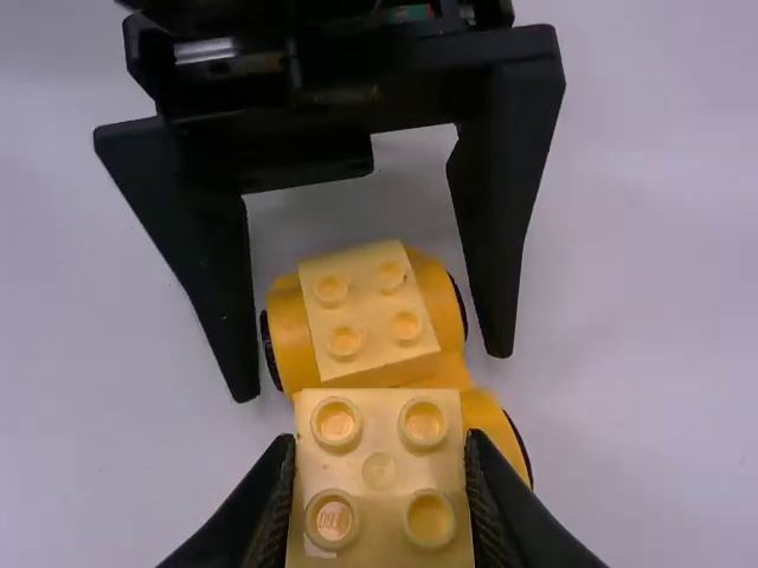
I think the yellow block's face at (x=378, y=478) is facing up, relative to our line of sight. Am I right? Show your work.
Normal (right, down, forward): (0.01, -0.53, -0.85)
Result: Yes.
